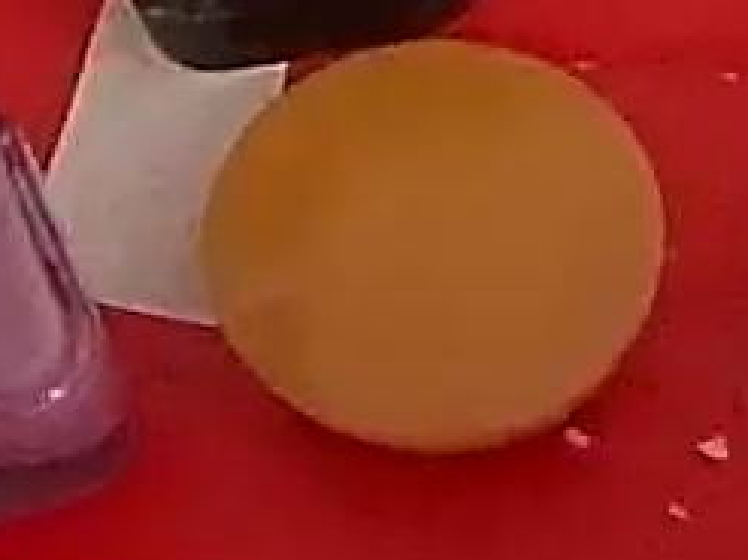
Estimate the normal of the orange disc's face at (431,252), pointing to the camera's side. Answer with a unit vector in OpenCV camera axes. x=-0.13, y=-0.34, z=-0.93
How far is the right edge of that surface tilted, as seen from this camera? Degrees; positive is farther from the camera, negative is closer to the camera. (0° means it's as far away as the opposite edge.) -7
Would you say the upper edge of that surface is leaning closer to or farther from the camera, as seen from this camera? Farther.
